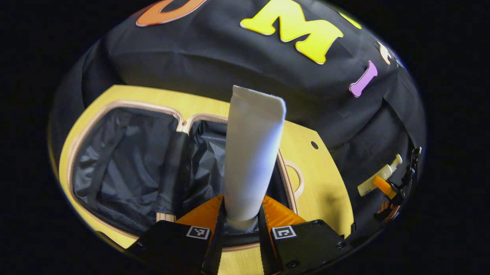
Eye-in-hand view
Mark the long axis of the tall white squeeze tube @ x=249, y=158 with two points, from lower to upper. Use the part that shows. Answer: x=236, y=228 and x=259, y=87
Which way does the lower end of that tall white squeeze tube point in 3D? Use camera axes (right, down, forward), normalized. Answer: x=-0.11, y=0.94, z=0.33
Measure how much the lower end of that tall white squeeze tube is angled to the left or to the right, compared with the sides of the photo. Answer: 9° left
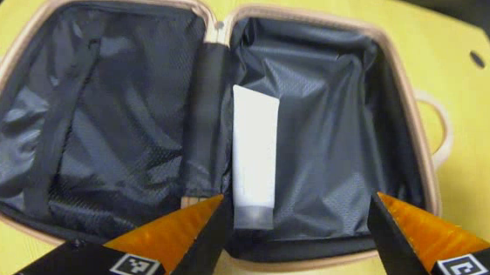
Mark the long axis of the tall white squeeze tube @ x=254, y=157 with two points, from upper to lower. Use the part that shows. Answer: x=257, y=86 and x=254, y=229
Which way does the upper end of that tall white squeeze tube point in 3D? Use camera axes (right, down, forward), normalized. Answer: x=0.05, y=-0.95, z=0.31
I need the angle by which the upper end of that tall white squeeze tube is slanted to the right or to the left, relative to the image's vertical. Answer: 1° right
